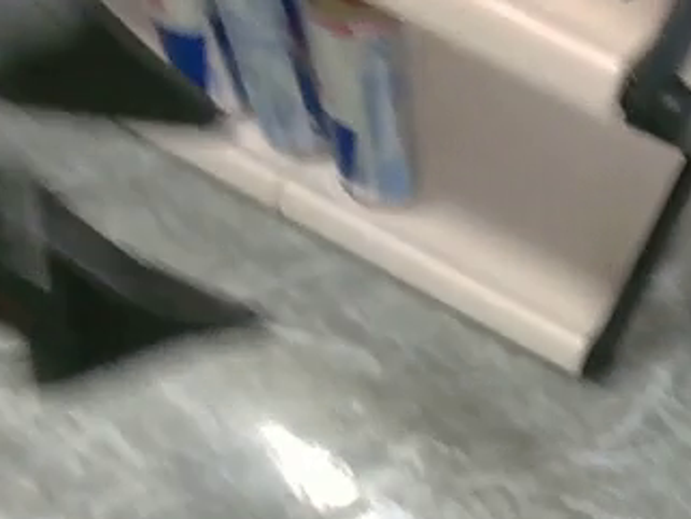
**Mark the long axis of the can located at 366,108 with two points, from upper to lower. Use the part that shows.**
353,0 and 377,206

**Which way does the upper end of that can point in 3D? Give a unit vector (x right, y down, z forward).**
(-0.08, -0.65, -0.75)

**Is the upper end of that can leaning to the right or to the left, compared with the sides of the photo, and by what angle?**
Left by 7°

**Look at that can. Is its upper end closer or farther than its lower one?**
Closer

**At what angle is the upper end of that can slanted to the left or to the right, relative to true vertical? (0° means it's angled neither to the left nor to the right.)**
Right by 3°

